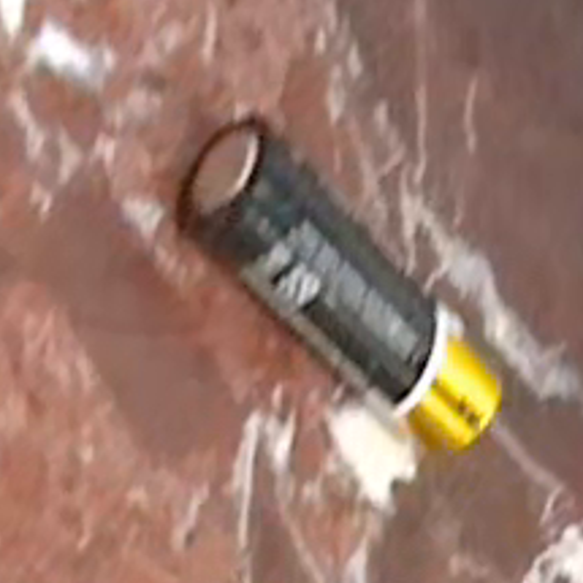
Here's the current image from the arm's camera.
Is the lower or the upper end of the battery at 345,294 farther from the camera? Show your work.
Ends: upper 203,151; lower 483,432
Axis, lower to upper (right, down, forward): [-0.63, -0.55, -0.54]
Result: Lower.
